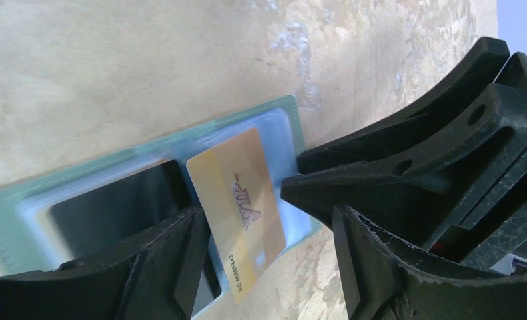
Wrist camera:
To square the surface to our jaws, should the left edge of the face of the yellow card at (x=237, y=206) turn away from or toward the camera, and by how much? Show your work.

Normal (right, down, forward): x=0.76, y=0.04, z=-0.65
Line between the fingertips: x=1.00, y=0.01, z=-0.07
Result: Turn it away from the camera by 54°.

